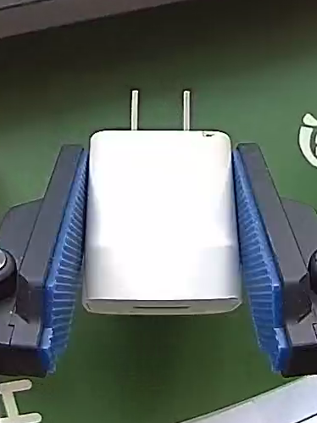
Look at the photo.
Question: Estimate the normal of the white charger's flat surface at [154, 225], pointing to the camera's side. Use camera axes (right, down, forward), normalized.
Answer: (0.09, -0.28, -0.95)

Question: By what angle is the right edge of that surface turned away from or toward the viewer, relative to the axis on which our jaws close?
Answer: 4° away

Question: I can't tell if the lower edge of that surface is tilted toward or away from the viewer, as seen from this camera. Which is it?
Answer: Toward

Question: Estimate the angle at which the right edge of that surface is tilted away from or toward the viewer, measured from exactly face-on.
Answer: 5° away

